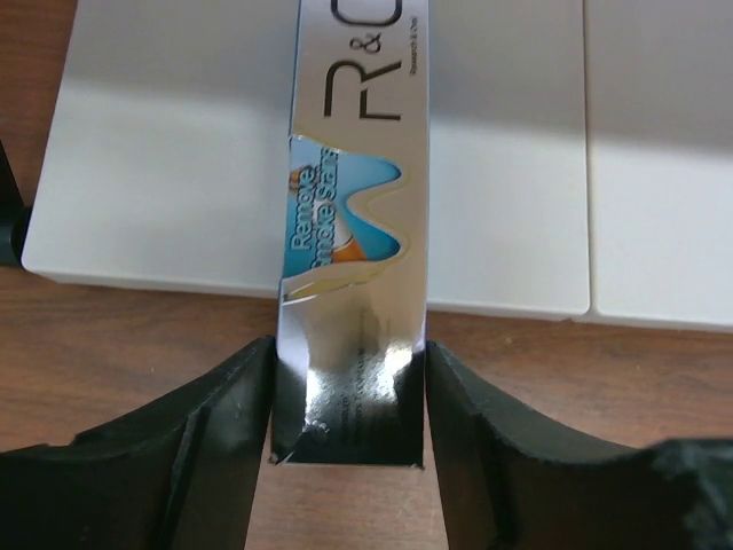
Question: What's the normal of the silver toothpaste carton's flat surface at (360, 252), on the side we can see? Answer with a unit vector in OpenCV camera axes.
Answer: [0.02, -0.18, -0.98]

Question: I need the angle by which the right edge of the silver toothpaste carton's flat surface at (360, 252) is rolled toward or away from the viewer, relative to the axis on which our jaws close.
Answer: away by 1 degree

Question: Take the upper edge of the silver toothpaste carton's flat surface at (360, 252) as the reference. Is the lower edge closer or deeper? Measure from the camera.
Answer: closer

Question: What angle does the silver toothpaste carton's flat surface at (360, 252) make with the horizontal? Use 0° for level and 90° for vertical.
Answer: 3 degrees

